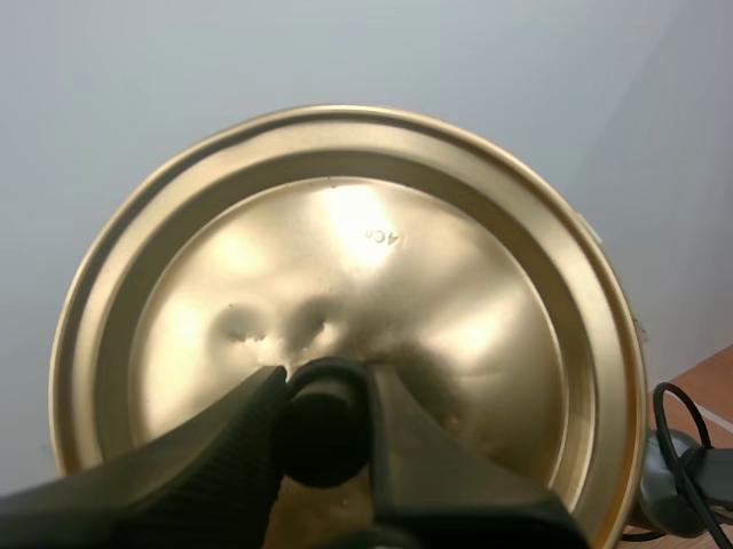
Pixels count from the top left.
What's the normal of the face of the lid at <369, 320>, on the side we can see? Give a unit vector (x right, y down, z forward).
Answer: x=-0.09, y=-0.04, z=-0.99
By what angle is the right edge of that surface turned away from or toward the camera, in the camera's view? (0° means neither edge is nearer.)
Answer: Toward the camera by 5°
